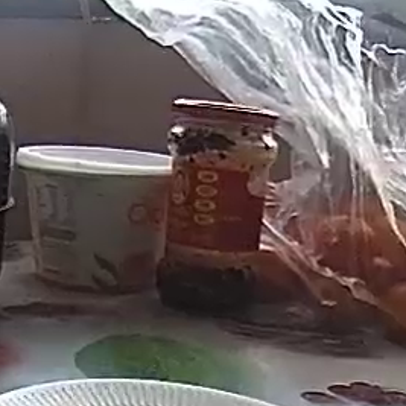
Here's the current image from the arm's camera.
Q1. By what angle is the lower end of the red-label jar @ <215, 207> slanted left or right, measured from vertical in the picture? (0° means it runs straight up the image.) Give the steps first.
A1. Ends: lower <202, 314>; upper <227, 101>
Result: 7° left

